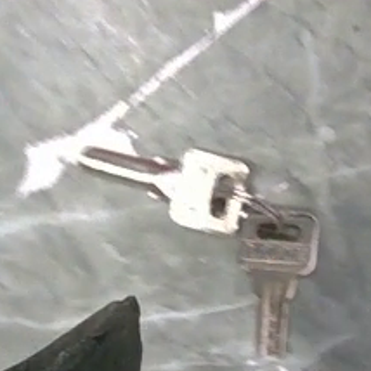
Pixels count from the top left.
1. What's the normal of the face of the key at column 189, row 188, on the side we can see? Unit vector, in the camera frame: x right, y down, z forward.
(-0.29, 0.28, -0.92)
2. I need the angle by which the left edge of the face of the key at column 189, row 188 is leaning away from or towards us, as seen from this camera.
17° away
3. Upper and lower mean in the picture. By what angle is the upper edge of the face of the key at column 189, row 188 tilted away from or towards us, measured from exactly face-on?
17° towards
